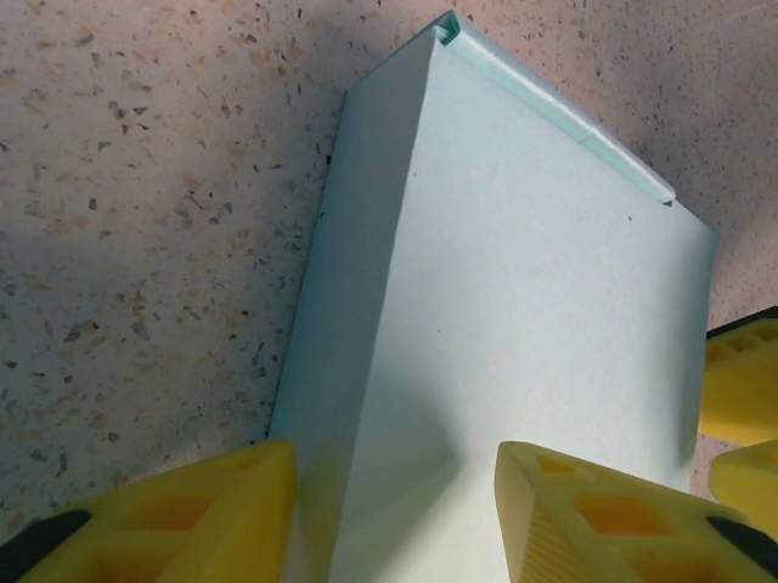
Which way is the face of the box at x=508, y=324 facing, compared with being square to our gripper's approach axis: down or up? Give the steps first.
Normal (right, down, forward): x=0.55, y=-0.01, z=-0.83
Fingers: x=0.02, y=-0.46, z=0.89
Result: up
